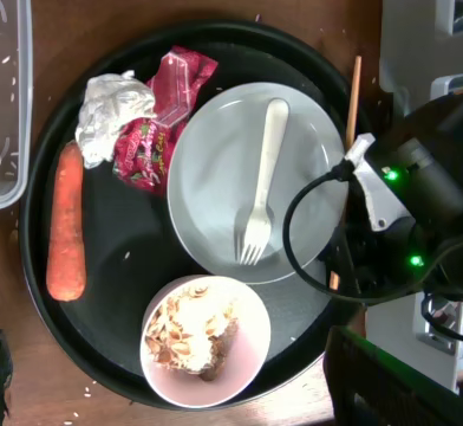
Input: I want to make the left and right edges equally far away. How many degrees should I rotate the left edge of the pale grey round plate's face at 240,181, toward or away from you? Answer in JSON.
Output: {"turn": "away", "degrees": 24}
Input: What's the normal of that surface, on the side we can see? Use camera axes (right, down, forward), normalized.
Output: (0.39, 0.14, -0.91)
